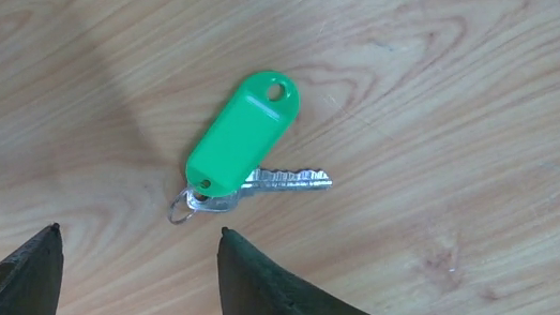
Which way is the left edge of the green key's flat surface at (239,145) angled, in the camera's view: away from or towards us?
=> Towards
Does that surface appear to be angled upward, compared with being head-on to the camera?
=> No
